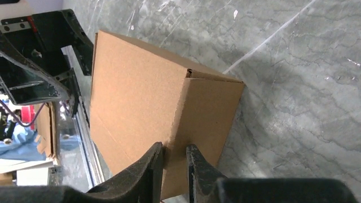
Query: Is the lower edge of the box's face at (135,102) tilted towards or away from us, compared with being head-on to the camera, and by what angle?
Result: away by 5 degrees
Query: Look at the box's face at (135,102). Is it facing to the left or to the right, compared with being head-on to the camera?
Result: left
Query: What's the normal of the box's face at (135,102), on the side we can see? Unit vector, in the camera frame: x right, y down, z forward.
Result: (-0.79, 0.03, -0.61)
